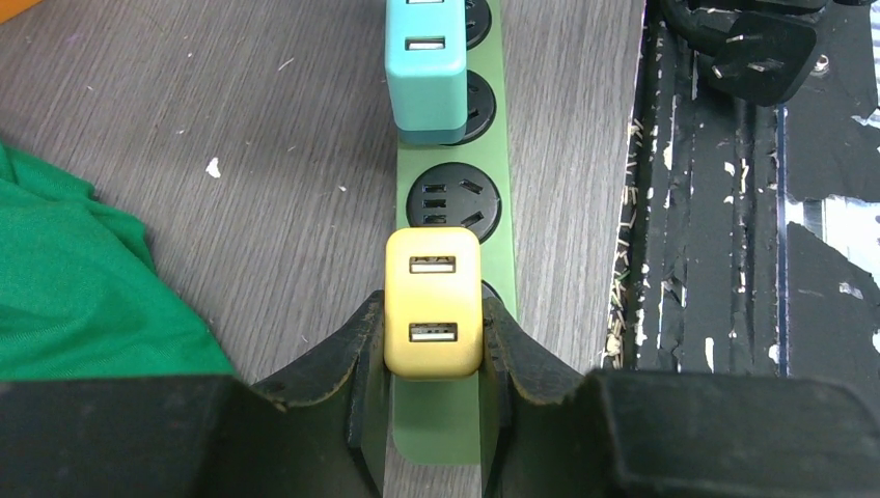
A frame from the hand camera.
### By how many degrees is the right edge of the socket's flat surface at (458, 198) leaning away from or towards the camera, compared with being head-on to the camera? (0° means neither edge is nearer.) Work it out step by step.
Normal (right, down, forward): x=0.00, y=-0.24, z=-0.97
Result: 2 deg away

